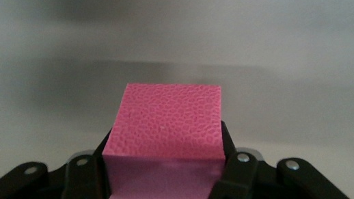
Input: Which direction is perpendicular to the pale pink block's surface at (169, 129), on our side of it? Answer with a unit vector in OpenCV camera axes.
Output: [-0.02, -0.78, -0.63]
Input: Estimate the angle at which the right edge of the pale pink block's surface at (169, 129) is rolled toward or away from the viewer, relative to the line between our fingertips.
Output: 0°
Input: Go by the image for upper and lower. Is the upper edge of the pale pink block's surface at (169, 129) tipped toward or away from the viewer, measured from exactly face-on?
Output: away from the viewer
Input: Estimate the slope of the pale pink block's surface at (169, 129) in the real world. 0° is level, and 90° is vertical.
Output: 79°
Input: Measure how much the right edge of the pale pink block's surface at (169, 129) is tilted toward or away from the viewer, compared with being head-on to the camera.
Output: toward the viewer by 3°
